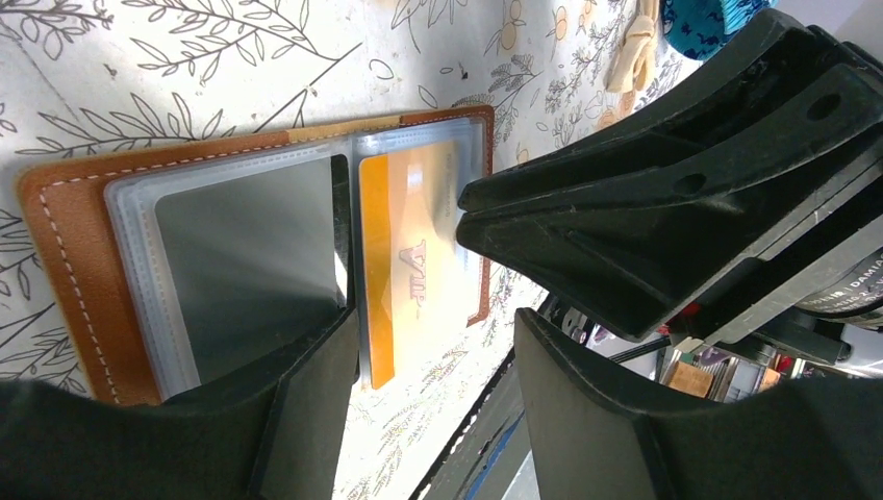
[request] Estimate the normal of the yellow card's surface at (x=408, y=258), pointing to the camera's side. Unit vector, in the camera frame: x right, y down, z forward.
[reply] x=0.77, y=0.26, z=-0.58
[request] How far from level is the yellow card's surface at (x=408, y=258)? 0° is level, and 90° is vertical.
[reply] 1 degree
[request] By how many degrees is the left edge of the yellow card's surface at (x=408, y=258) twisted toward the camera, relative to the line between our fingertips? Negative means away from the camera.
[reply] 51
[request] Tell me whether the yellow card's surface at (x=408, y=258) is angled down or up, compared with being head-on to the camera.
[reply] down
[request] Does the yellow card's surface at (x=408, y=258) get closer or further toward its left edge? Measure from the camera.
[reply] closer
